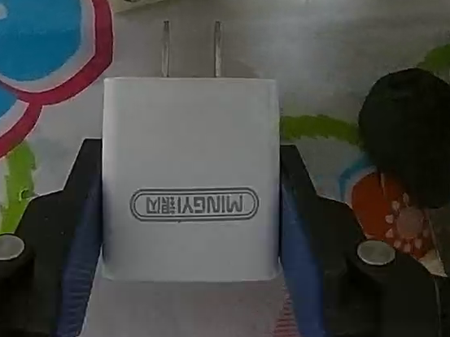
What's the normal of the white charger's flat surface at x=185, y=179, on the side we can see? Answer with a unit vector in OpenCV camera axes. (0.06, 0.00, -1.00)
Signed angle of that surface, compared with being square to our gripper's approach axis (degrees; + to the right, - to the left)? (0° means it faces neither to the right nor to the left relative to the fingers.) -3
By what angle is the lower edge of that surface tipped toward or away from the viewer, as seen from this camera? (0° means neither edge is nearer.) 1 deg away
